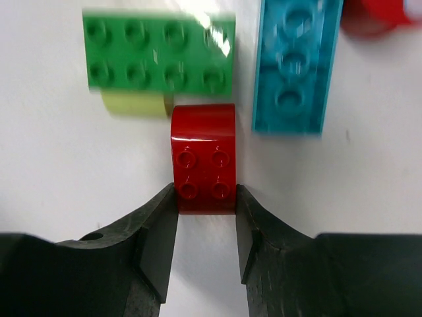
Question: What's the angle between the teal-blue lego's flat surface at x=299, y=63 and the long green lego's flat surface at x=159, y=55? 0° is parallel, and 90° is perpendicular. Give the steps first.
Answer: Normal (right, down, forward): x=-0.11, y=0.32, z=-0.94
Other normal: x=-0.11, y=0.32, z=-0.94
Result: 1°.

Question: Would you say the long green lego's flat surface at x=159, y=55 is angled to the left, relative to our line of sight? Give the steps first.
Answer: Normal (right, down, forward): x=-0.11, y=0.32, z=-0.94
Result: Yes.

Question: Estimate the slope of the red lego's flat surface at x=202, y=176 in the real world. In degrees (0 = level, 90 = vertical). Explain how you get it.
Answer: Normal (right, down, forward): x=-0.06, y=0.38, z=-0.92
Up: x=-0.11, y=0.31, z=-0.95
Result: 5°.

